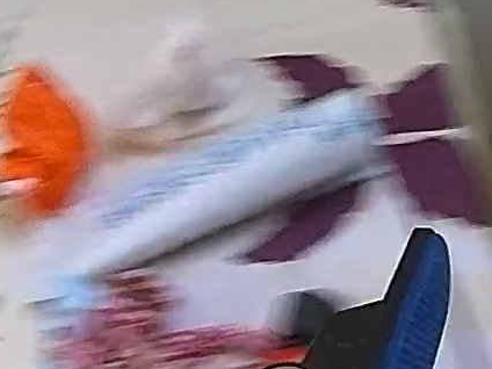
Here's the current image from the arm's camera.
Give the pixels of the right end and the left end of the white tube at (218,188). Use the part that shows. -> (379,115) and (61,261)
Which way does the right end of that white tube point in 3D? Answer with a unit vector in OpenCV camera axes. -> [0.90, -0.40, -0.19]
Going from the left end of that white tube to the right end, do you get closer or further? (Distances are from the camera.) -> closer
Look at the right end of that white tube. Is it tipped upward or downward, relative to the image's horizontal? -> up
